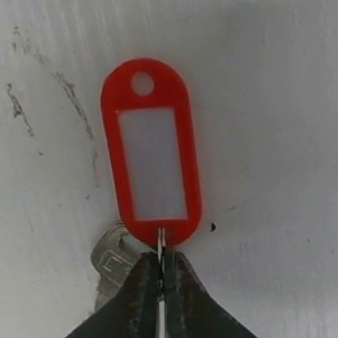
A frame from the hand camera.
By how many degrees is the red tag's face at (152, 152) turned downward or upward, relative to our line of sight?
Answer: down by 19 degrees
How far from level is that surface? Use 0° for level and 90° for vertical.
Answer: 1 degree
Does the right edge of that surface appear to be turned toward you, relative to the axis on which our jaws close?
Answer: yes
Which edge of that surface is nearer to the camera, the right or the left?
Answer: right
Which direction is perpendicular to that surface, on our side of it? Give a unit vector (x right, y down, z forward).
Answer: x=-0.25, y=0.34, z=-0.90
